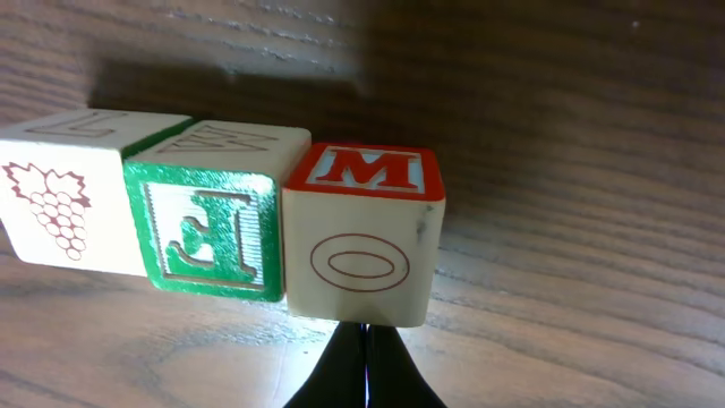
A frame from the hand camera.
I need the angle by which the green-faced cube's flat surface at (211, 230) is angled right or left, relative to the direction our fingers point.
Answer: 4° left
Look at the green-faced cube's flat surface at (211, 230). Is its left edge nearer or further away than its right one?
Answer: Further away
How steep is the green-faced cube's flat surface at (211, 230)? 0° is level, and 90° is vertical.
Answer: 3°
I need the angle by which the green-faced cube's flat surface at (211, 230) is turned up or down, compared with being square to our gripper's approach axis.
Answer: 2° up
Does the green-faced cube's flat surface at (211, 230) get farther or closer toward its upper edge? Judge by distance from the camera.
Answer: Closer
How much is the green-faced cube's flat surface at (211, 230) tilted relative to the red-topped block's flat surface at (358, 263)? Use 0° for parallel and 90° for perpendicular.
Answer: 2°
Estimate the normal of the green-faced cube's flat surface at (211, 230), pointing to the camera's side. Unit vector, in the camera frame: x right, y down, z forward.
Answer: (-0.08, 0.39, -0.92)
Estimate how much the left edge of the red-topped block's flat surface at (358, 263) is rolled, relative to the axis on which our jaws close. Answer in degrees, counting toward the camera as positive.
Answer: -3
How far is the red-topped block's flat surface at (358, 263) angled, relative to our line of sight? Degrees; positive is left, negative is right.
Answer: 4
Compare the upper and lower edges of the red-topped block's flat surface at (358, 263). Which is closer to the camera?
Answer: Upper
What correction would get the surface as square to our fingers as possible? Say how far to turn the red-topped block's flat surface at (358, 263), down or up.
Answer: Turn it 1° down
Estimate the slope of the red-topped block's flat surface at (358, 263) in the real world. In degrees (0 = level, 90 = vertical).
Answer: 4°
